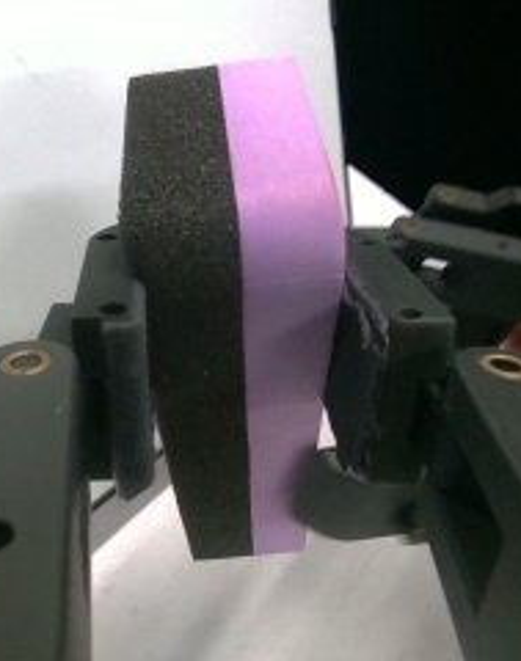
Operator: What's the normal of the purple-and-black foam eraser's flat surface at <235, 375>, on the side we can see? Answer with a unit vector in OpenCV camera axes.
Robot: (0.14, 0.56, -0.82)
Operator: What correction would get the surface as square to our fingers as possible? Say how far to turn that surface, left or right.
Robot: turn it 3 degrees left
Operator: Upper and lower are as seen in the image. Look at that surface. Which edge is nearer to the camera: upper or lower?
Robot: the upper edge
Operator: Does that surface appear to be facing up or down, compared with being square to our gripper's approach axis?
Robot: down
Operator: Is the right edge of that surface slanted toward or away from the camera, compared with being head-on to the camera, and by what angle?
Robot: 7 degrees away from the camera
